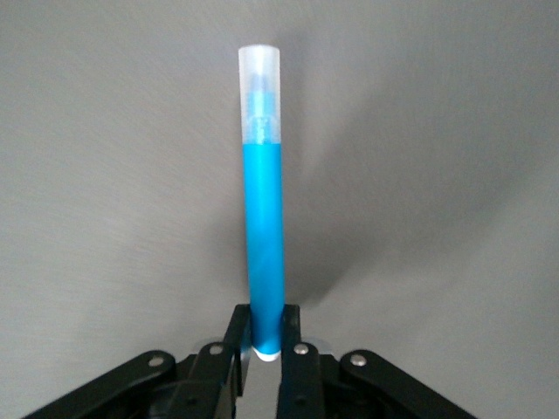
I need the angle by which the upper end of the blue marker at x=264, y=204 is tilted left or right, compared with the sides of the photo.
Left by 1 deg.
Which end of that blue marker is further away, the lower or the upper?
Lower.
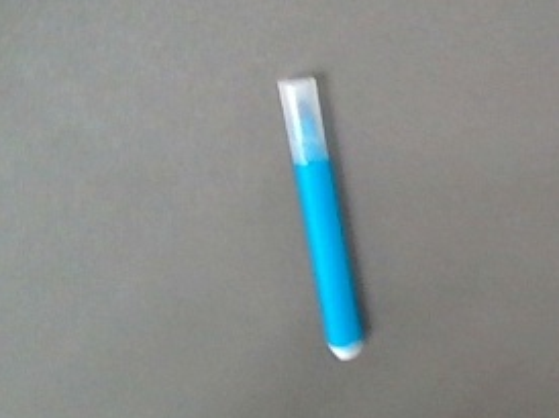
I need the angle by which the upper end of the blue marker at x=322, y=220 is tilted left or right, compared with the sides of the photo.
Left by 10 deg.
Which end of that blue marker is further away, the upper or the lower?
Lower.
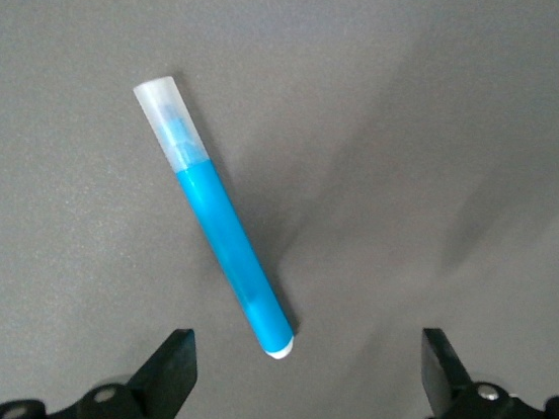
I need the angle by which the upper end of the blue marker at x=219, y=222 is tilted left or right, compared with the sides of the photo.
Left by 26 deg.
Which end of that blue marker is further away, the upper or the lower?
Lower.
